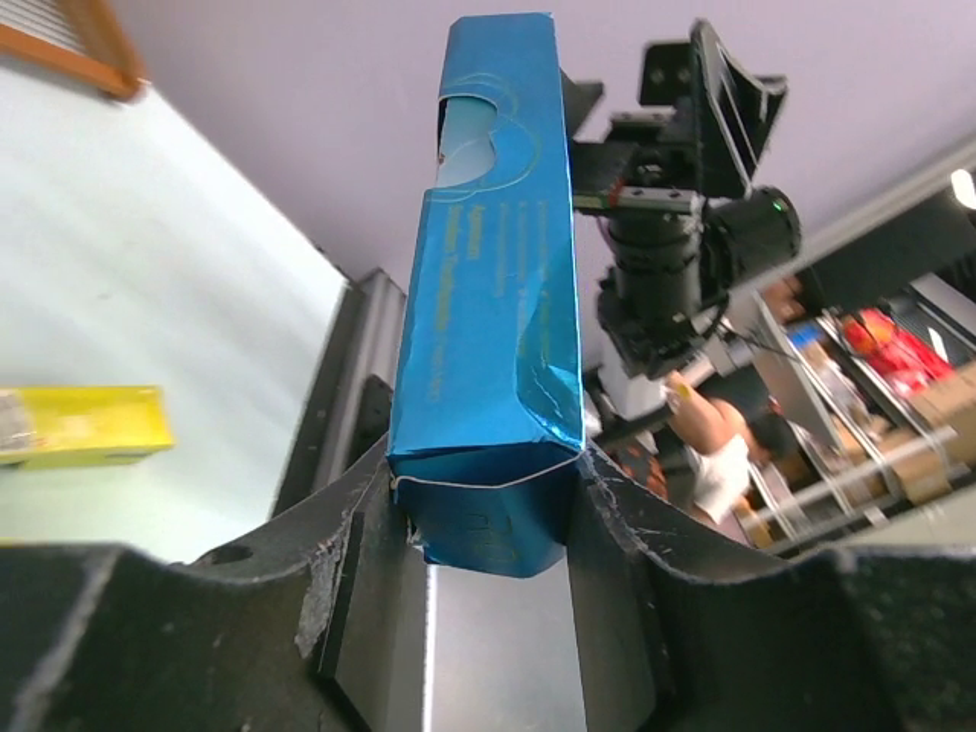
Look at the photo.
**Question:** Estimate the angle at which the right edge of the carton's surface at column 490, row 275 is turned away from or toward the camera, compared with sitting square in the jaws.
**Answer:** 2 deg toward

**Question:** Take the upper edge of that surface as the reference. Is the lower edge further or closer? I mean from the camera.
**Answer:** Closer

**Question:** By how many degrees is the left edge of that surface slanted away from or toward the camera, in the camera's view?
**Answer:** 4 deg away

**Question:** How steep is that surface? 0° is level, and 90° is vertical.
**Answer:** 60 deg

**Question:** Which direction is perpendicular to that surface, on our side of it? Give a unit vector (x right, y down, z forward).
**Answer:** x=-0.06, y=-0.58, z=-0.81

